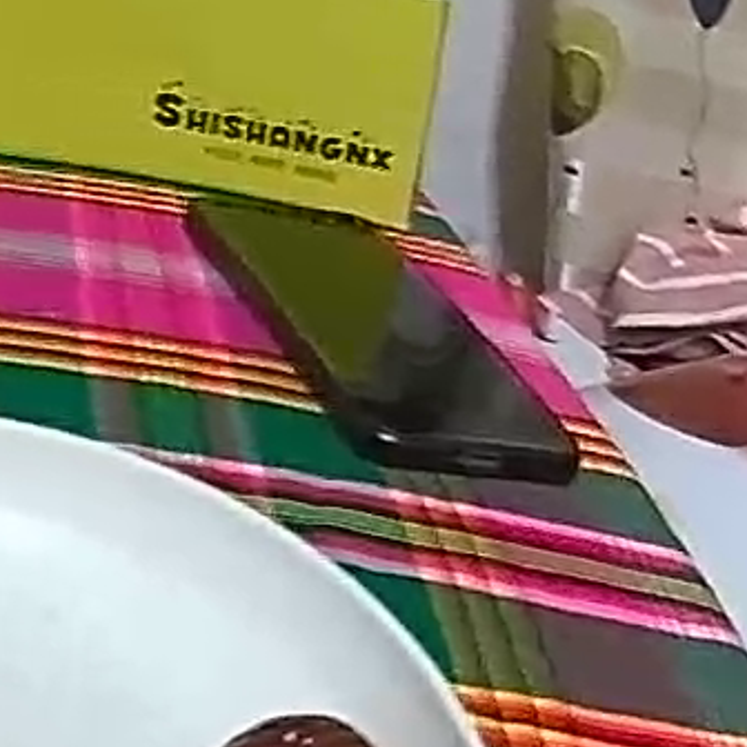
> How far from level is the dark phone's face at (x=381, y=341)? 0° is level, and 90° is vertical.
1°
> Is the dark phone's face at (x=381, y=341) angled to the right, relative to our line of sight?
yes
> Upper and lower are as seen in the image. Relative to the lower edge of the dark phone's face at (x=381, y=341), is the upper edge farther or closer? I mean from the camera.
farther
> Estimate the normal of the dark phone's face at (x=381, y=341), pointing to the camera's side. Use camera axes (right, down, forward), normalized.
x=0.26, y=-0.88, z=-0.41
